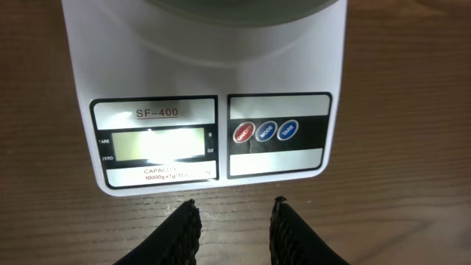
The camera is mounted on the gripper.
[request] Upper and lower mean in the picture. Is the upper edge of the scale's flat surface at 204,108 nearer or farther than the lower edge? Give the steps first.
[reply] Normal (right, down, forward): [0.20, 0.32, -0.93]
Result: Nearer.
